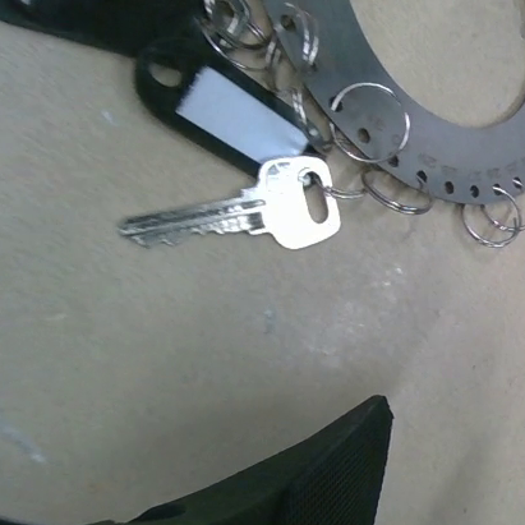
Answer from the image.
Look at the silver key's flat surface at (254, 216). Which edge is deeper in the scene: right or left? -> the right edge
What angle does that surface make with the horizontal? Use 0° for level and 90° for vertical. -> 7°
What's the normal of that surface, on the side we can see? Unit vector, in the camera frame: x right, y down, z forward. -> [0.29, 0.03, -0.96]
